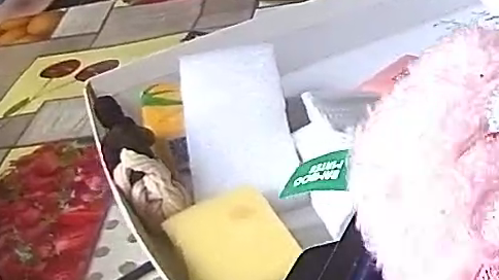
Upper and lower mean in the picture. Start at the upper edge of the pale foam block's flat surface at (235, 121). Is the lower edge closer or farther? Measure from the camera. Closer.
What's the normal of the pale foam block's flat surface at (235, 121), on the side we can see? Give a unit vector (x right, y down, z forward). x=-0.11, y=-0.59, z=-0.80
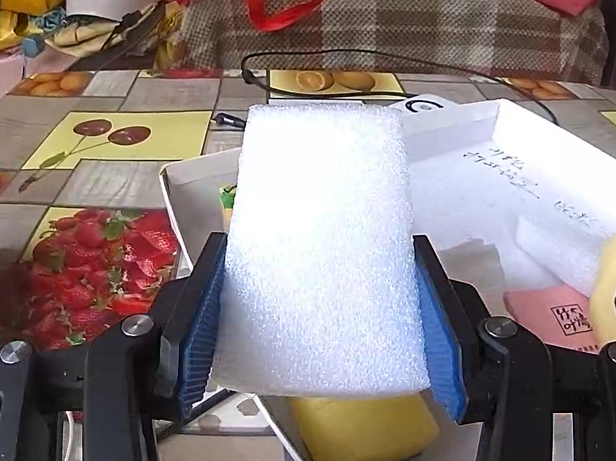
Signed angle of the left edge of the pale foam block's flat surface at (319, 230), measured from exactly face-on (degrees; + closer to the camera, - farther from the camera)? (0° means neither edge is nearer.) 3
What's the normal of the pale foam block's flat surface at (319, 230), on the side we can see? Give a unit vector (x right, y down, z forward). x=0.02, y=-0.43, z=-0.90
